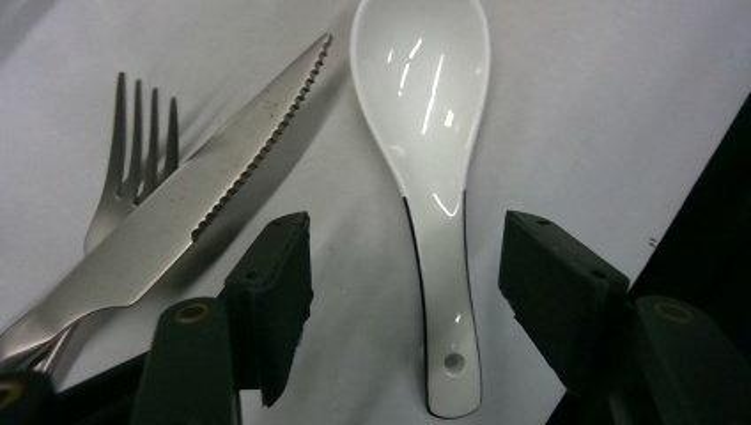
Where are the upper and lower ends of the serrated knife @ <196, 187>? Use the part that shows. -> <337, 44> and <9, 375>
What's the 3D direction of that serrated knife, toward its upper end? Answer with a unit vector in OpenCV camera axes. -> x=0.68, y=-0.73, z=0.07
